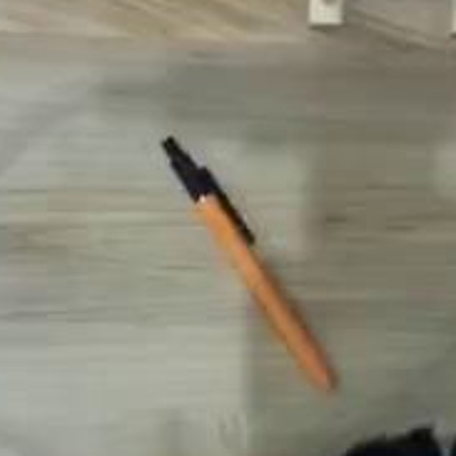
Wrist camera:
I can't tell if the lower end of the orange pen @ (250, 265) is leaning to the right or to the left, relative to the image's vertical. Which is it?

To the right.

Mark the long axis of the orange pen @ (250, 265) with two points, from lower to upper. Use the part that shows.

(328, 389) and (169, 137)

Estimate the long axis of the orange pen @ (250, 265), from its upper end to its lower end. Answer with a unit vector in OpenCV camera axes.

x=0.54, y=0.84, z=-0.03

